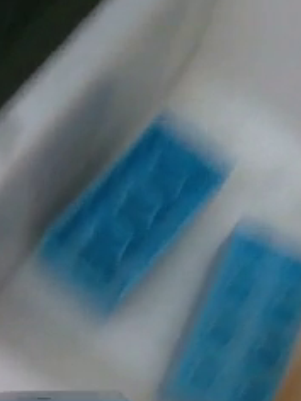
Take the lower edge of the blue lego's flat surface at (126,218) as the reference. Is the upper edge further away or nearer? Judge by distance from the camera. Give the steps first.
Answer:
Normal (right, down, forward): (0.14, -0.47, -0.87)
Result: Further away
